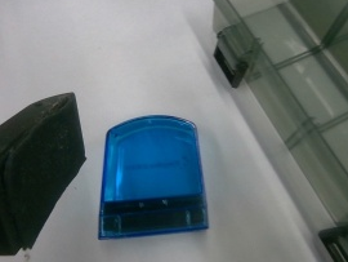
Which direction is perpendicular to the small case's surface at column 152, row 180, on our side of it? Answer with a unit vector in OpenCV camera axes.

x=-0.06, y=-0.35, z=-0.93

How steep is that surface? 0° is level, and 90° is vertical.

1°

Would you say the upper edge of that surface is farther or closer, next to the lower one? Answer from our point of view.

farther

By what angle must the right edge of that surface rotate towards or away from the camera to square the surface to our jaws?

turn it 1° towards the camera

